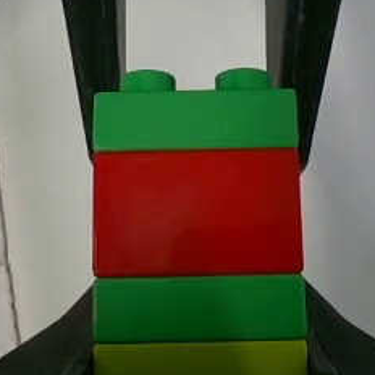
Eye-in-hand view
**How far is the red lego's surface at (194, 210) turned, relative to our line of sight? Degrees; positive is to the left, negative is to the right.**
1

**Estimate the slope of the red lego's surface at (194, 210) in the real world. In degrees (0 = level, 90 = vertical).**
27°.

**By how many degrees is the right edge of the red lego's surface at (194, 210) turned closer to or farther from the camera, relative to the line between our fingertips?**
0°.

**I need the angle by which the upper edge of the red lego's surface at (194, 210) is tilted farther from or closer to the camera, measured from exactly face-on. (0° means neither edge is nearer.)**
7° farther from the camera.

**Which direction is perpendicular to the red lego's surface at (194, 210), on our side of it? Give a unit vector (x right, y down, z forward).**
(-0.03, -0.16, -0.99)

